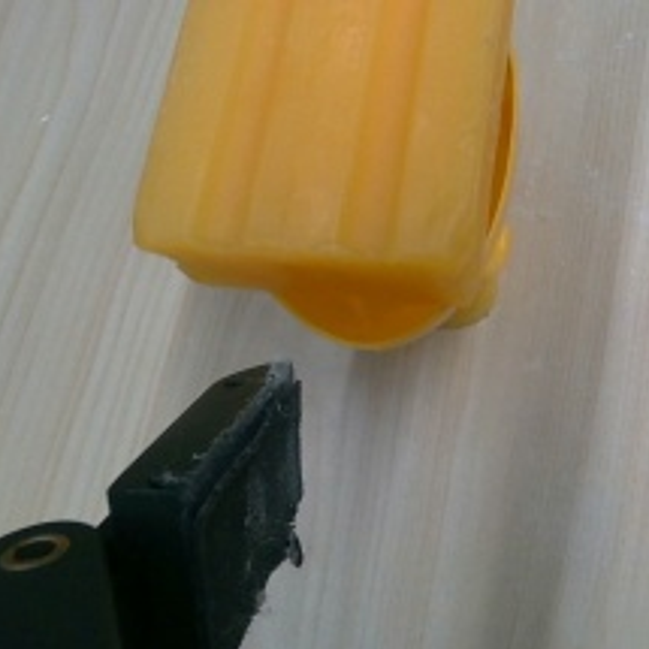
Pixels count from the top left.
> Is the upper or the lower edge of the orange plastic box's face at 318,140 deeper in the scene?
Upper
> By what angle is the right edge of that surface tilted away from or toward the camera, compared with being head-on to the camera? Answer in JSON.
{"direction": "toward", "degrees": 21}
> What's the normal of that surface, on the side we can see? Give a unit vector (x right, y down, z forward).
(-0.31, -0.27, -0.91)
